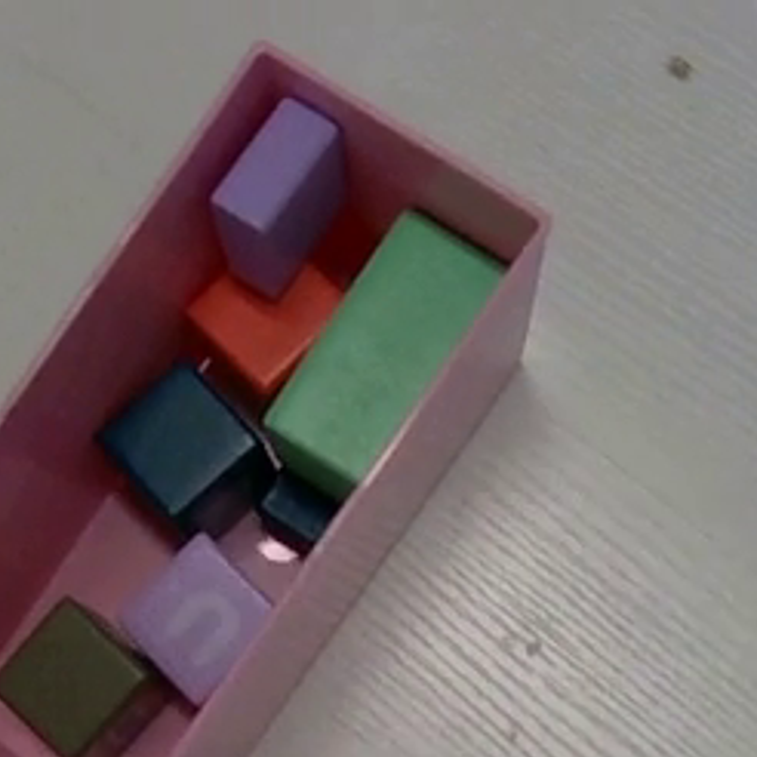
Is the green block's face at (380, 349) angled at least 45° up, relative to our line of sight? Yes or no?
No.
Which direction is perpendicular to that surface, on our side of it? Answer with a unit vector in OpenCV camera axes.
x=-0.07, y=-0.34, z=-0.94
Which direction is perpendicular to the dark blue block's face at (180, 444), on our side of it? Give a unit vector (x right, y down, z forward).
x=-0.12, y=-0.35, z=-0.93
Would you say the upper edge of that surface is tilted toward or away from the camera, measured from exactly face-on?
Away.
